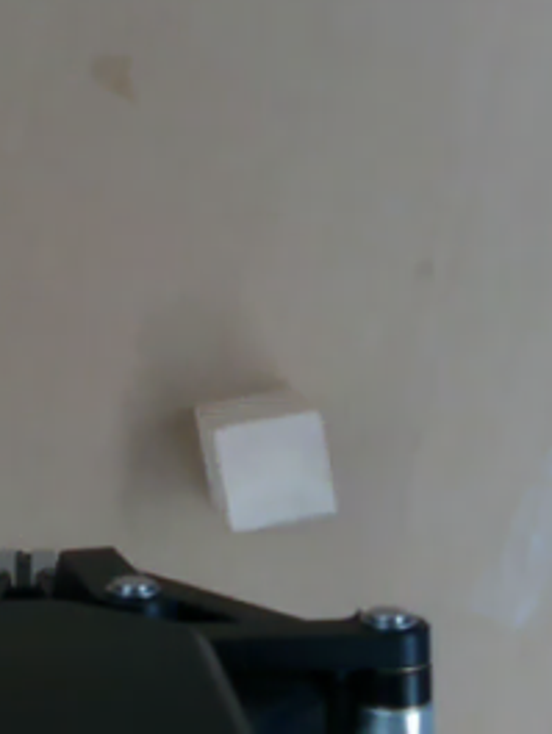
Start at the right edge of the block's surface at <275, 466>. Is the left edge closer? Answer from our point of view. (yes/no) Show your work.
Normal (right, down, forward): [0.29, 0.08, -0.95]
Result: yes

